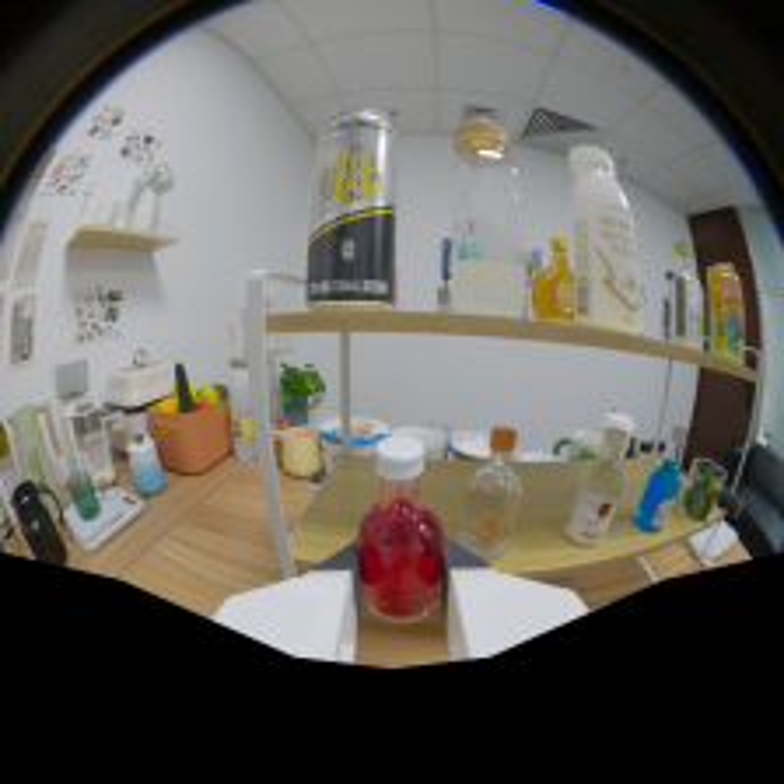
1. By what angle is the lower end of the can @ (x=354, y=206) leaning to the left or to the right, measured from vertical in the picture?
3° left
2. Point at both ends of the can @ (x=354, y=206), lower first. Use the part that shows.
(x=351, y=309) and (x=361, y=109)
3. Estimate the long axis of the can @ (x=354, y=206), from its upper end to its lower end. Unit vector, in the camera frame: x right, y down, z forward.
(-0.02, 0.97, 0.22)
